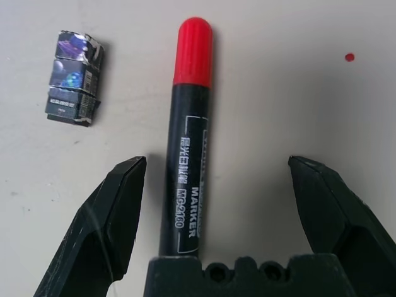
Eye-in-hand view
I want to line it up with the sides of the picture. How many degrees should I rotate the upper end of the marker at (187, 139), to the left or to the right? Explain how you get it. Ends: upper (196, 17); lower (179, 256)
Result: turn it left by 4 deg
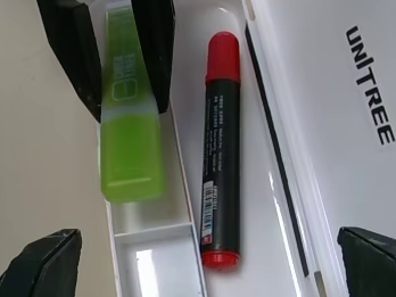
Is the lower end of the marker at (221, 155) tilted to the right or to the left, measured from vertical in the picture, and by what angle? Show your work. Ends: lower (218, 270); upper (224, 32)
Result: left by 1 deg
